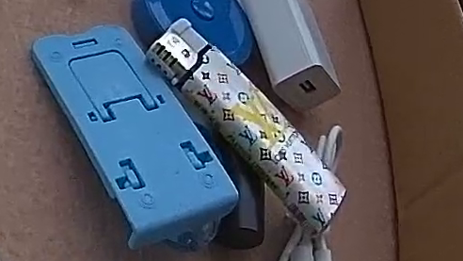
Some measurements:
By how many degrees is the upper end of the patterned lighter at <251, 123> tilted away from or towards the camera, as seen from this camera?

0 deg.

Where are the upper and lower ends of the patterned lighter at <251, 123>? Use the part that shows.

<160, 34> and <334, 219>

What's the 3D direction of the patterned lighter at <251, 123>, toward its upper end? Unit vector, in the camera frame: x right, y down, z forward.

x=-0.72, y=-0.70, z=0.01

